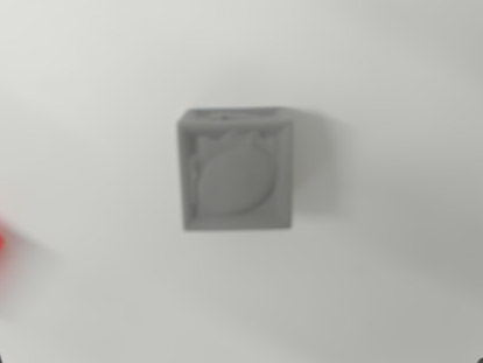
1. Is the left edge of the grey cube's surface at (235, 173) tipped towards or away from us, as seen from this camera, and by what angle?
0 deg
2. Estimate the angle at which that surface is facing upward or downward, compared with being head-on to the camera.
10 deg down
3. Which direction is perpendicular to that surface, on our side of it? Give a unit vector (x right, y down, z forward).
x=0.00, y=0.19, z=-0.98
